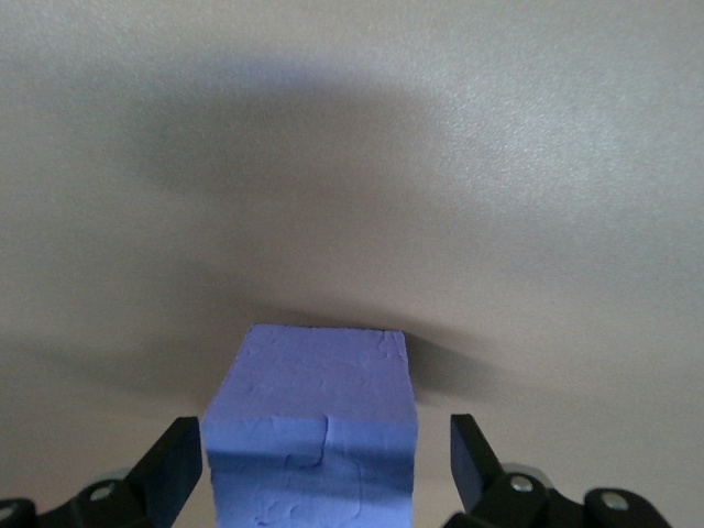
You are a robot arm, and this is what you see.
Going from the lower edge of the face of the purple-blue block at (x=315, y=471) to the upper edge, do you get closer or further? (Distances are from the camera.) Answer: Closer
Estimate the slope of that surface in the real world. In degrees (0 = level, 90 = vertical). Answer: 3 deg
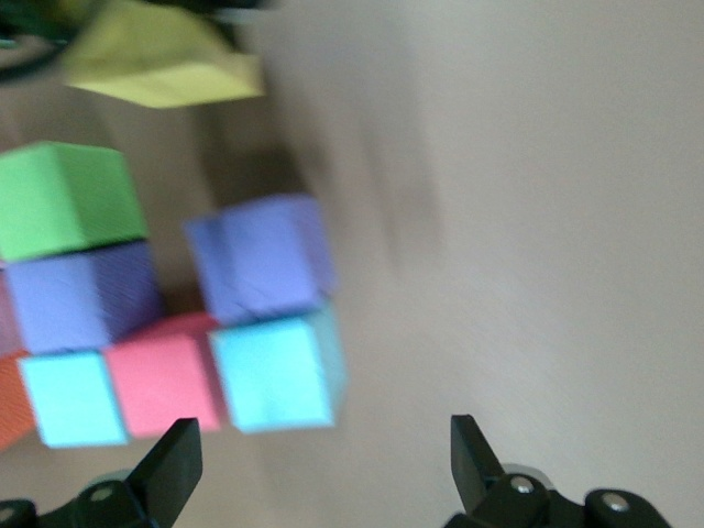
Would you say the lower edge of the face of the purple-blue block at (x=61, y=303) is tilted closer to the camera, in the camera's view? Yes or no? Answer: No
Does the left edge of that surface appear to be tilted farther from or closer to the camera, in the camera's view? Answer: Farther
